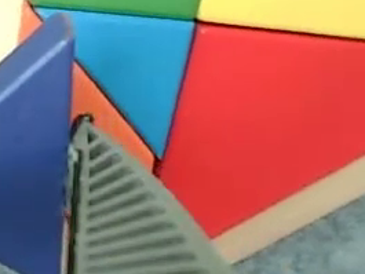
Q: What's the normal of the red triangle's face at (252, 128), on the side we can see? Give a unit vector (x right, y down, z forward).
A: x=0.23, y=0.47, z=-0.85
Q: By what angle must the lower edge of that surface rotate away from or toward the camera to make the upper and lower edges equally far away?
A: turn it toward the camera by 29°
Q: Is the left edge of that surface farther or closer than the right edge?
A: closer
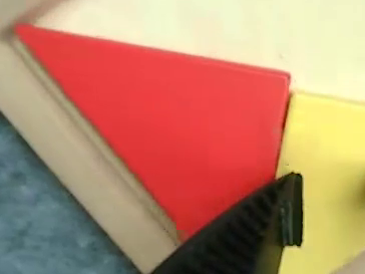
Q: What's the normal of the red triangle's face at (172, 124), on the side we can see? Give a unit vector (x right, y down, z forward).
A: x=-0.25, y=0.29, z=-0.92
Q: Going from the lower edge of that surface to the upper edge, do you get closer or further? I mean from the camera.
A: closer
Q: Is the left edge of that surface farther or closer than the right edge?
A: farther
